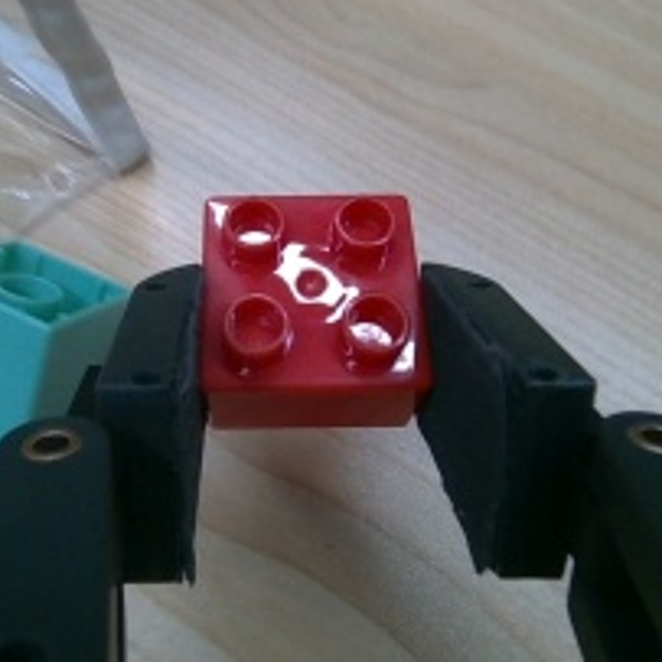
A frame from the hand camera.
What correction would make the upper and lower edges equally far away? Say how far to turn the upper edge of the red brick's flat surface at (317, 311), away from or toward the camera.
Turn it toward the camera by 26°
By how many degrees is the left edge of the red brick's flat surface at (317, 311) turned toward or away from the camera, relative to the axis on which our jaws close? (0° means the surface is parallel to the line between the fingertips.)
Away by 3°
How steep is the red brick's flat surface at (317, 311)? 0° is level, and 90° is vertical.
1°
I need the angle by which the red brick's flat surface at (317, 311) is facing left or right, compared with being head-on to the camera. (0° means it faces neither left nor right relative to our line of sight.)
Right by 2°
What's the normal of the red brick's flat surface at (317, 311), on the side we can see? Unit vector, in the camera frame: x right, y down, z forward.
(0.05, -0.42, -0.91)
